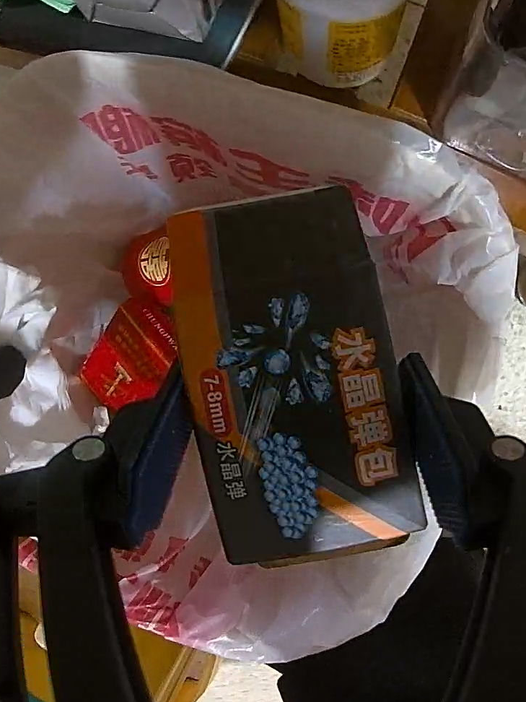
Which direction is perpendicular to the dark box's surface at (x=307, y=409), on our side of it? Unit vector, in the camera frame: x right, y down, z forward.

(-0.07, -0.01, -1.00)

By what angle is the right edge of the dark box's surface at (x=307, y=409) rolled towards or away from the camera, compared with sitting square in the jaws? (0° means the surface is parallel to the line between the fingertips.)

away by 1 degree

